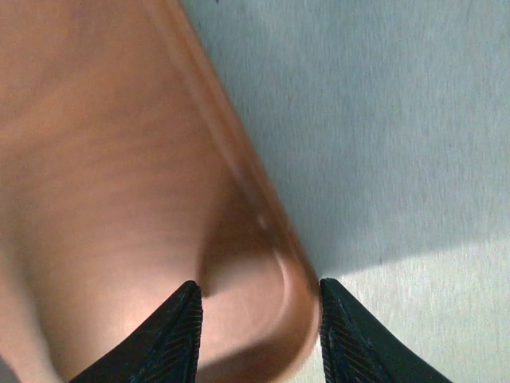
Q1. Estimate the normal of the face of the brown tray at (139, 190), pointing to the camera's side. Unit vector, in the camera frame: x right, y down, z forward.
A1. [-0.01, 0.26, -0.97]

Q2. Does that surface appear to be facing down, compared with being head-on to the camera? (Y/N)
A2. Y

